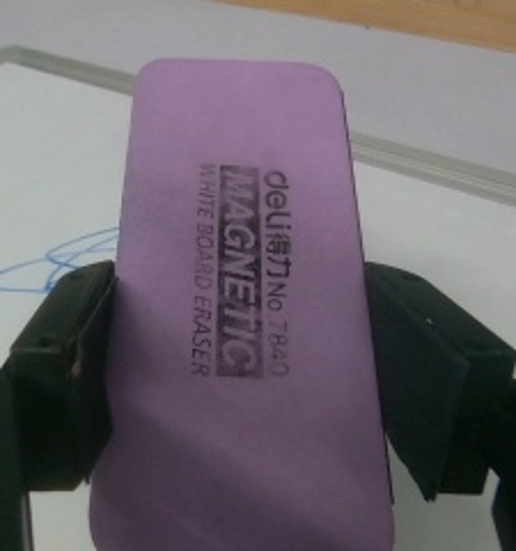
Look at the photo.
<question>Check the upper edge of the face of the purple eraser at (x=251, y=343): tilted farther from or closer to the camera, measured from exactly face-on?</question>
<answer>farther</answer>
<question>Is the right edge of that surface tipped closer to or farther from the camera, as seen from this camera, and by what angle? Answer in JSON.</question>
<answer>{"direction": "farther", "degrees": 5}</answer>
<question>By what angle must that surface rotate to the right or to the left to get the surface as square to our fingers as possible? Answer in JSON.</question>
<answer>{"turn": "right", "degrees": 3}</answer>
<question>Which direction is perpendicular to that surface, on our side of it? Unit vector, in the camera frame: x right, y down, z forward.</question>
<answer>(0.10, -0.36, -0.93)</answer>
